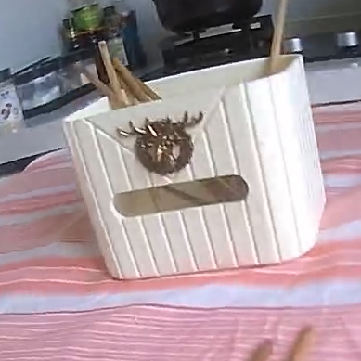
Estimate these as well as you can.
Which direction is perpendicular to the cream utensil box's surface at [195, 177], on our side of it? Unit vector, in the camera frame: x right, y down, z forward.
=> x=-0.30, y=0.35, z=-0.89
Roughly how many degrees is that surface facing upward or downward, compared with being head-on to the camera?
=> 21 degrees downward
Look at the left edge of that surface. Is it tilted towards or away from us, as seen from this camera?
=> away from us
